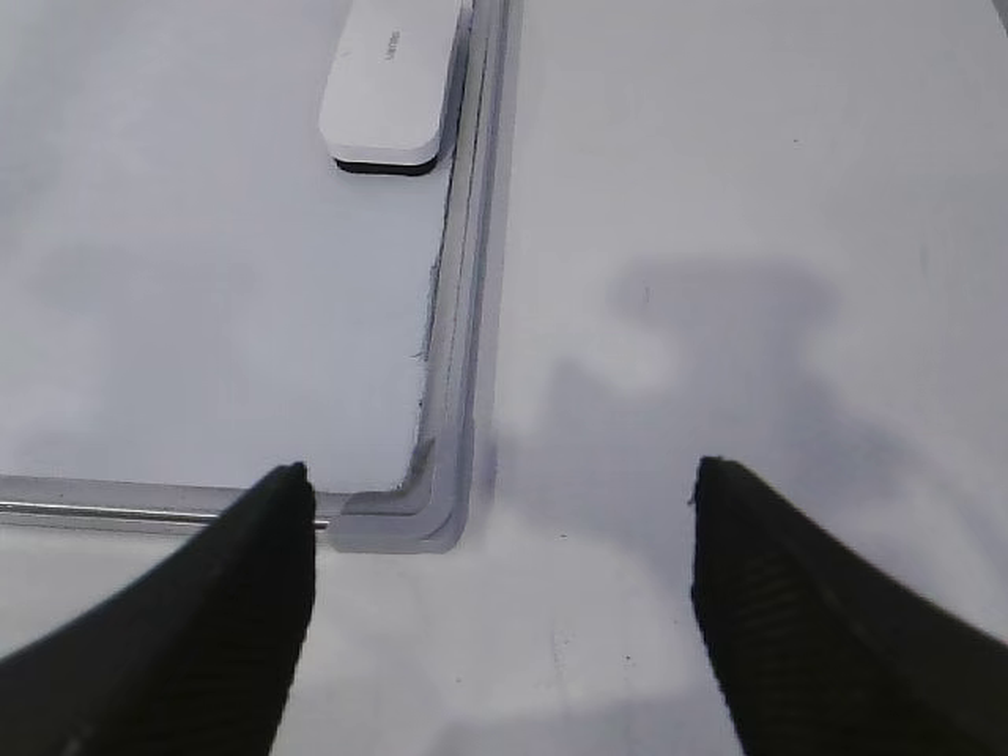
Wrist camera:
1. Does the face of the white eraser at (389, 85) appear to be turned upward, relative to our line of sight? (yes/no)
Yes
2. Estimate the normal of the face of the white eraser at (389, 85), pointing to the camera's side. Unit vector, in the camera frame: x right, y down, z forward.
[-0.03, -0.44, -0.90]
